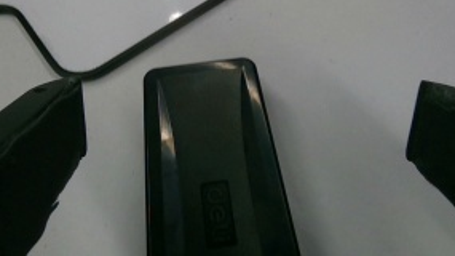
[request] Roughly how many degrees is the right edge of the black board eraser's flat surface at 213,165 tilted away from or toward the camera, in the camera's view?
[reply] Toward by 2°
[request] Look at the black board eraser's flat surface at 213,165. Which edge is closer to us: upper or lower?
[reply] Lower
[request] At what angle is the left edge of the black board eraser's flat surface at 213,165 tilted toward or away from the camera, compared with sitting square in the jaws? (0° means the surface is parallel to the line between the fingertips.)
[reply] Away by 3°
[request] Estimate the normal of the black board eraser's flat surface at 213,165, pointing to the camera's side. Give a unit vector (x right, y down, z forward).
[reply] [0.00, -0.39, -0.92]
